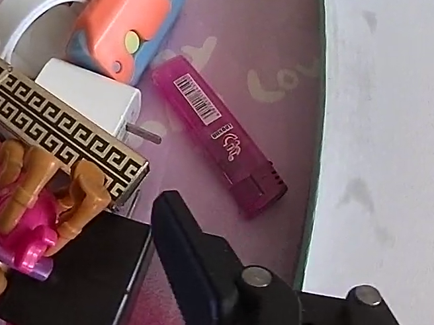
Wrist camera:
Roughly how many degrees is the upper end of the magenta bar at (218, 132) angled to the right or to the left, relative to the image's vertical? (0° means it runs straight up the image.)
To the left by 35 degrees.

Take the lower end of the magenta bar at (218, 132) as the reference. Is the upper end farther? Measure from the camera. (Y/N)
Y

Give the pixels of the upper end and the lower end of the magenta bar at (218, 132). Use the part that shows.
(164, 60) and (268, 206)

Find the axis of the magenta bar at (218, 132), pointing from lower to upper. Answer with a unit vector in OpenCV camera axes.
(-0.55, -0.79, 0.29)

